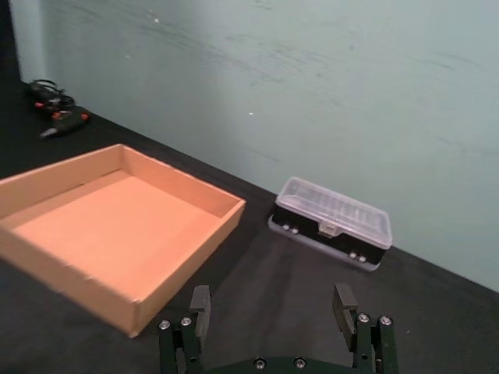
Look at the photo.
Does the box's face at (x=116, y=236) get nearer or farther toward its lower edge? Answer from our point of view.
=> nearer
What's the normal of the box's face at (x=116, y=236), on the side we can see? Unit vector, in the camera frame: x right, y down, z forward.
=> x=0.27, y=-0.85, z=-0.45
